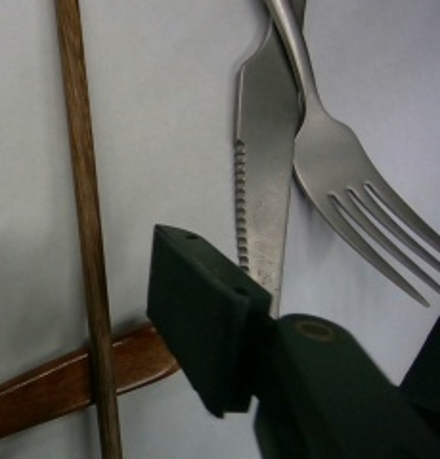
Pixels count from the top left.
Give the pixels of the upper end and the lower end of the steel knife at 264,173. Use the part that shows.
269,19 and 259,314

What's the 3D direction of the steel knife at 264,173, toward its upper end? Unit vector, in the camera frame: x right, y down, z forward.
[0.04, -0.99, 0.12]

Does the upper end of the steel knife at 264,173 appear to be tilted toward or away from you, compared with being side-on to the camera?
Away.

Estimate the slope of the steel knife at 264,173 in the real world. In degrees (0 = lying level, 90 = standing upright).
2°.

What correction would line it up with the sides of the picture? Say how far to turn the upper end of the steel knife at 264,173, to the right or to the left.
Turn it 2° left.

